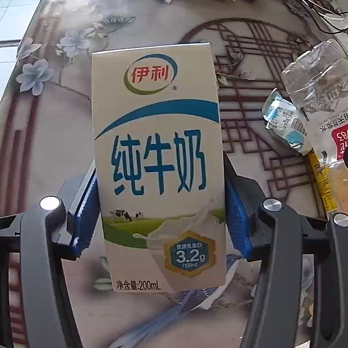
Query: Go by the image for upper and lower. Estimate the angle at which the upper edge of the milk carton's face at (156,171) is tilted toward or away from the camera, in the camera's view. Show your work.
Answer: Normal (right, down, forward): (0.04, 0.16, -0.99)
Result: 9 degrees toward the camera
